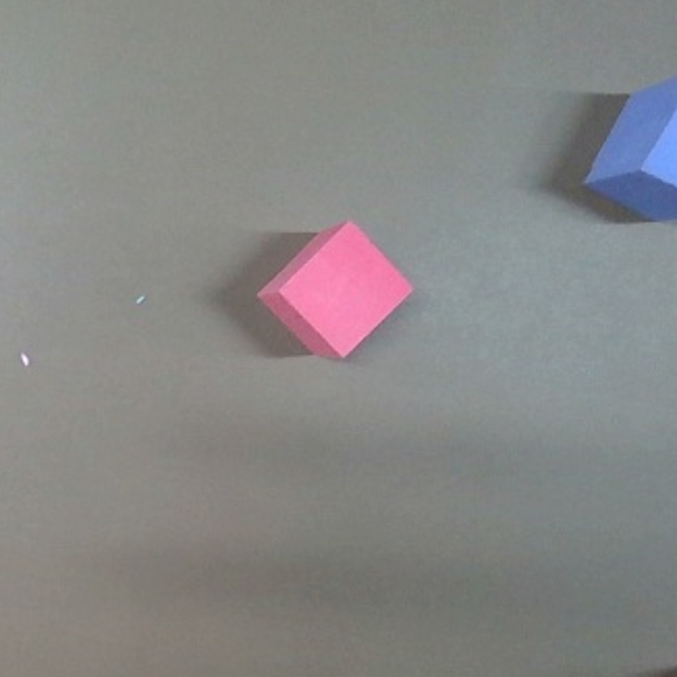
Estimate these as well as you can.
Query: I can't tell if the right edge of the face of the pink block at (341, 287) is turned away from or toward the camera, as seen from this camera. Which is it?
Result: Away.
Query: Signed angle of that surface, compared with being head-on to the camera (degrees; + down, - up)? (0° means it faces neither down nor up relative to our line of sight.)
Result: -3
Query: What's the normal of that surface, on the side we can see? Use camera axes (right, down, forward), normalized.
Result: x=0.30, y=0.00, z=-0.95
